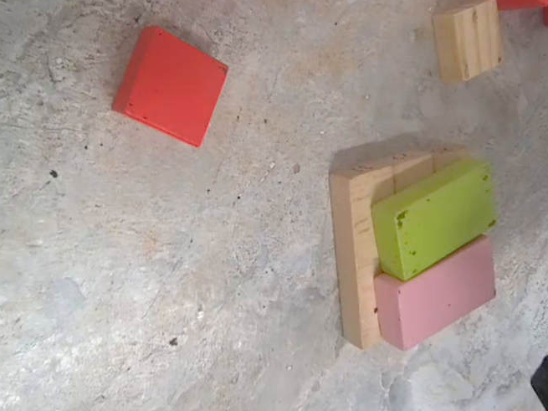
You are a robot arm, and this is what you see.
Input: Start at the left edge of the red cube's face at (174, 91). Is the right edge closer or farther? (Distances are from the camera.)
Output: Farther
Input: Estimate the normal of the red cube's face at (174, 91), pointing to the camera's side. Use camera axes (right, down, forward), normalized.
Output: x=0.51, y=0.20, z=-0.84
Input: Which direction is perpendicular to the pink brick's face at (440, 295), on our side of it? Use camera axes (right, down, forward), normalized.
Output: x=0.52, y=0.21, z=-0.83
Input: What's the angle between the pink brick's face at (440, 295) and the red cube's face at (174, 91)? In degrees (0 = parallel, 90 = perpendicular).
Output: 1°
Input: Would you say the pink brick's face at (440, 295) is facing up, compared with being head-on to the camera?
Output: No
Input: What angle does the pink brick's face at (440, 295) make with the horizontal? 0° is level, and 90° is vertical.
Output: 1°
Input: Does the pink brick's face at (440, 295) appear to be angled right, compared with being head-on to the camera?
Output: Yes
